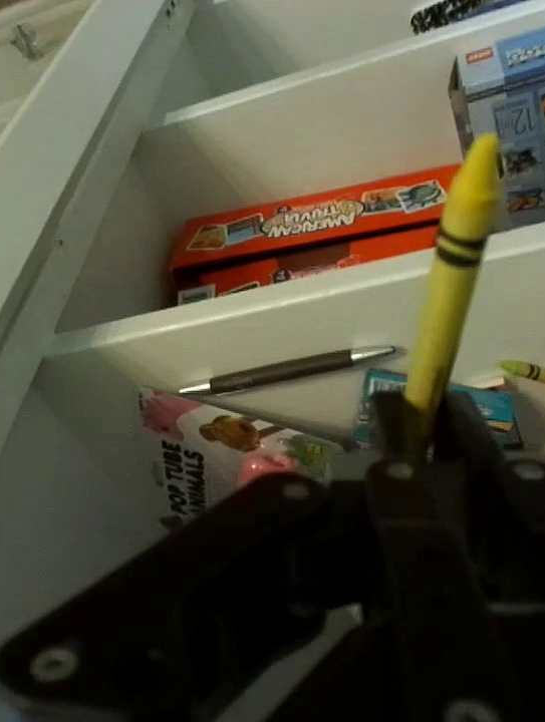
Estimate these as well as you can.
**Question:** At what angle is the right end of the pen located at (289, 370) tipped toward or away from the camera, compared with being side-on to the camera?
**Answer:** 17 degrees toward the camera

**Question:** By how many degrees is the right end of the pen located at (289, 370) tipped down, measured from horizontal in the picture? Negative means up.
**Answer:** -12

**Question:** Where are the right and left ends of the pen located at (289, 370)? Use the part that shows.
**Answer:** (400, 347) and (178, 393)

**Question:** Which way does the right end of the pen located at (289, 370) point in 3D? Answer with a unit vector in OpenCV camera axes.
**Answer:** [0.93, -0.20, -0.31]

